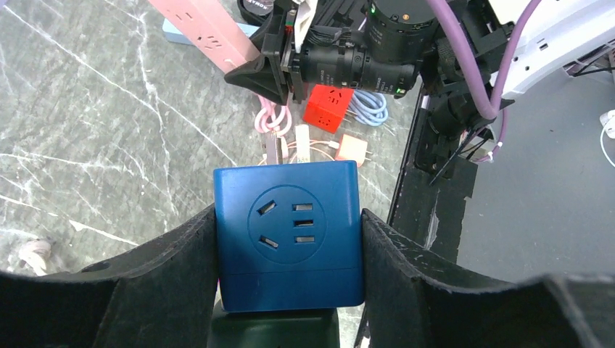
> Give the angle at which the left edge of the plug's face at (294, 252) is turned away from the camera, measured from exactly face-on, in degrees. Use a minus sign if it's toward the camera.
3
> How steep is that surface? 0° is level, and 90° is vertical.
15 deg
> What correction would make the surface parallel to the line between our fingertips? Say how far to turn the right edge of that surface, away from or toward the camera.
turn it away from the camera by 1 deg
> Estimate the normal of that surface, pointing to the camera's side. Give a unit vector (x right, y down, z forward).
[-0.01, -0.11, -0.99]
